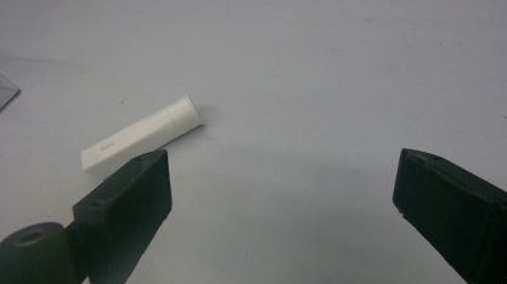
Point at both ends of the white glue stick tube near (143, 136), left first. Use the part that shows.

(84, 169) and (194, 108)

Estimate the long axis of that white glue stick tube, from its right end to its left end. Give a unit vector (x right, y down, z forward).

x=-0.86, y=0.50, z=-0.10

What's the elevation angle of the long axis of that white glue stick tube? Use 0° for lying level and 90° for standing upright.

2°

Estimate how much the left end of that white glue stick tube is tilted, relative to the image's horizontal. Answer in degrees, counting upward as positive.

-29

